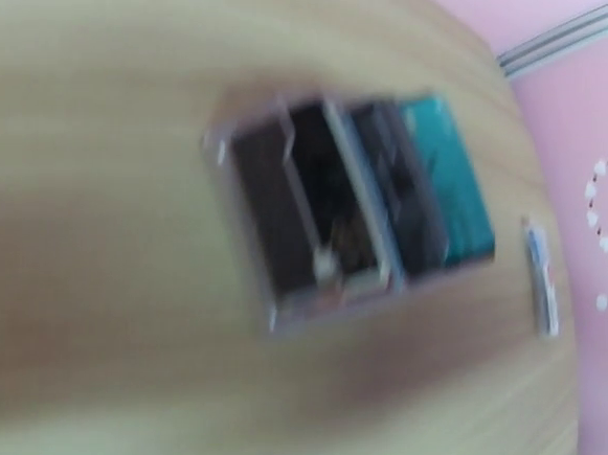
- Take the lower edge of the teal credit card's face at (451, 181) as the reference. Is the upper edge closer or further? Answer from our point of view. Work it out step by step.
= Normal (right, down, forward): x=-0.18, y=-0.09, z=-0.98
Result: Further
